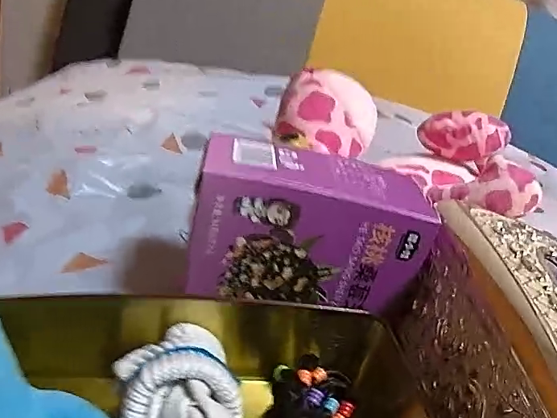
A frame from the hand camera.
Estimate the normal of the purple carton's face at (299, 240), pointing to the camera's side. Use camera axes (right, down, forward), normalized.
(0.05, 0.40, -0.91)
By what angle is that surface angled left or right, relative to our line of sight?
right by 6 deg
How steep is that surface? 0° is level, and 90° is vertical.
86 deg
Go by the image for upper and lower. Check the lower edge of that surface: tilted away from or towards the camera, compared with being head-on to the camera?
away
